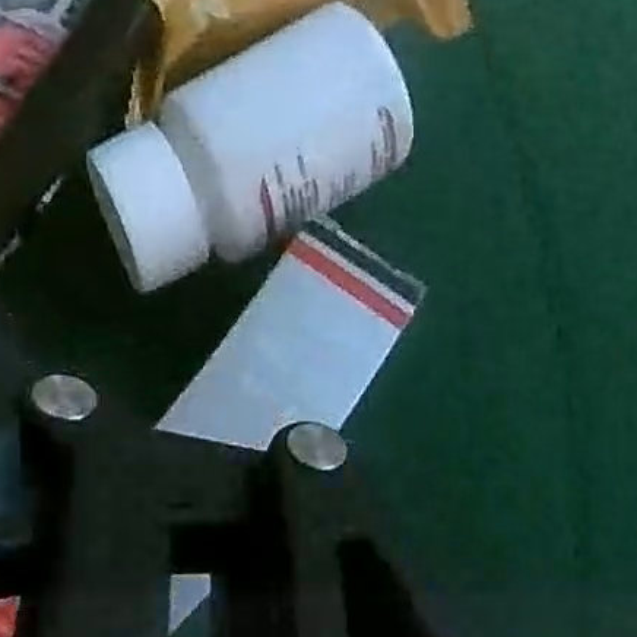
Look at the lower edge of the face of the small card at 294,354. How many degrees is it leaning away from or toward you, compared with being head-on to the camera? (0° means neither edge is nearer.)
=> 16° toward
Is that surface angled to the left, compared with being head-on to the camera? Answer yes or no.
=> No
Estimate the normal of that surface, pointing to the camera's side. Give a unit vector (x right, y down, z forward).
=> (0.16, -0.31, -0.94)
